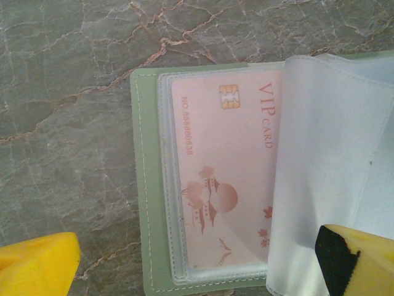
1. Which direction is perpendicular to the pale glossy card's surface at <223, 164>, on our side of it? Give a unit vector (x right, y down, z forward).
[0.03, -0.12, -0.99]
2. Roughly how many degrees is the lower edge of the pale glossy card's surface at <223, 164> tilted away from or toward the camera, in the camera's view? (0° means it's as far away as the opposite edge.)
Toward by 3°.
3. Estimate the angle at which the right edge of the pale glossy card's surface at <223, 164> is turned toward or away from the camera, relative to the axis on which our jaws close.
Away by 2°.
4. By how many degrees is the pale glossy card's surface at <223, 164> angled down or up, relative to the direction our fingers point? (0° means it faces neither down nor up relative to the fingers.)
Up by 32°.
